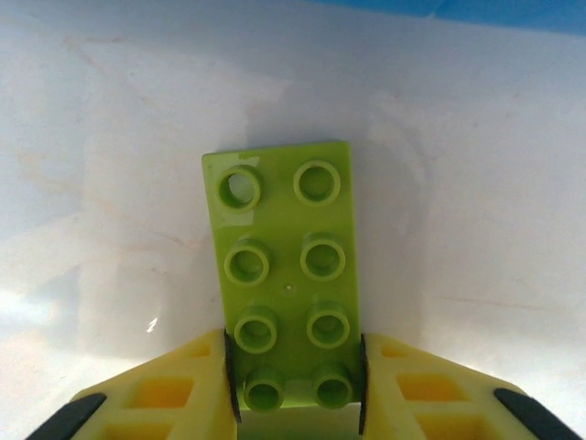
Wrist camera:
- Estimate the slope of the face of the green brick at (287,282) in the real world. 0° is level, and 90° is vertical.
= 1 degree.
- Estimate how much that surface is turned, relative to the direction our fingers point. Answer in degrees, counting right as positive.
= -2
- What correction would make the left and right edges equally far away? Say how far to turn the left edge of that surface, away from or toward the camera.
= Turn it 4 degrees toward the camera.
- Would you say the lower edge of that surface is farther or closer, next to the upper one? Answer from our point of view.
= Farther.
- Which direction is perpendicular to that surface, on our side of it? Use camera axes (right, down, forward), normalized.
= (-0.05, 0.22, -0.97)
